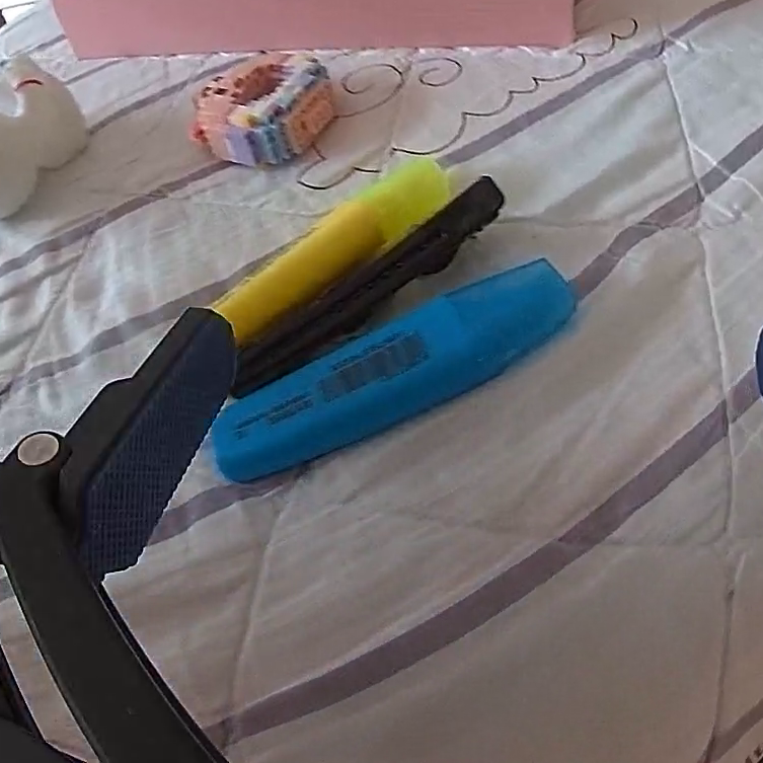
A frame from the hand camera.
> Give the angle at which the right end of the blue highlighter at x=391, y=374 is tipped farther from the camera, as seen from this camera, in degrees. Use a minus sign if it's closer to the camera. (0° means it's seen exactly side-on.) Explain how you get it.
Ends: right x=566, y=280; left x=213, y=457
Axis, left to right (right, down, forward): x=0.89, y=-0.46, z=-0.07
Result: -3
